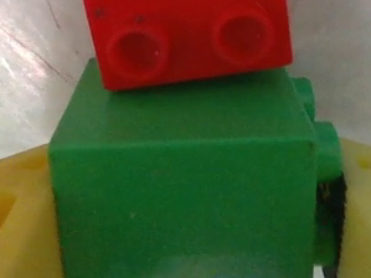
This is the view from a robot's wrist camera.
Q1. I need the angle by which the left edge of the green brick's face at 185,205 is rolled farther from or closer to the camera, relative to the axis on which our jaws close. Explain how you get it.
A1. Normal (right, down, forward): (-0.04, 0.50, -0.87)
Line between the fingertips: (1.00, -0.01, -0.03)
Result: Farther from the camera by 1°

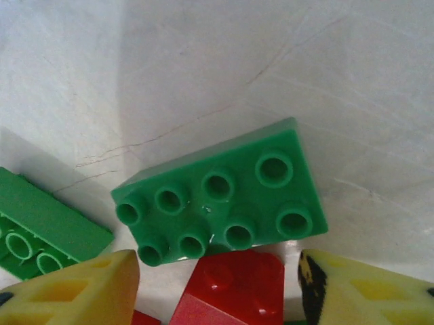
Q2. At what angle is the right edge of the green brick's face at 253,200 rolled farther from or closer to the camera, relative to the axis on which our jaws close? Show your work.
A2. Normal (right, down, forward): (-0.29, 0.28, -0.91)
Line between the fingertips: (1.00, -0.01, 0.00)
Result: Closer to the camera by 17°

